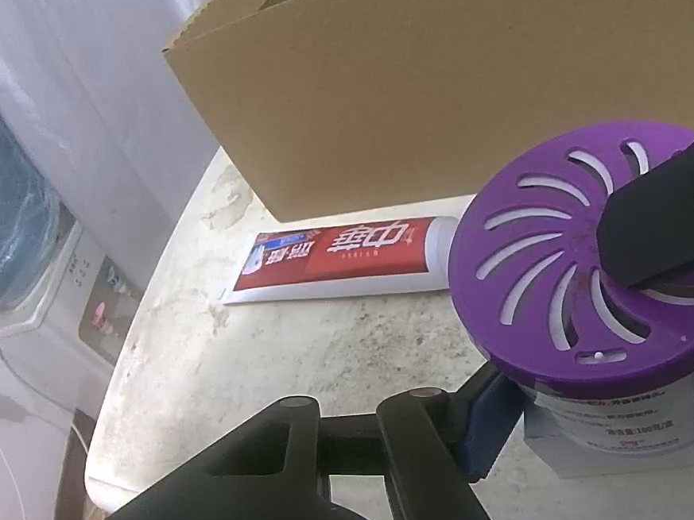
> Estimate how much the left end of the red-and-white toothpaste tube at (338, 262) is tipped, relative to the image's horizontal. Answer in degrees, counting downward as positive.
6
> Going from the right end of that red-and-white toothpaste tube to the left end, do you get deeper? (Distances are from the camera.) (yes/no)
Yes.
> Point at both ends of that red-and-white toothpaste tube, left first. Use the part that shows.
(217, 274) and (460, 250)
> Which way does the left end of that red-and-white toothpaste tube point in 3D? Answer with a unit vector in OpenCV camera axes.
[-0.75, 0.08, 0.65]
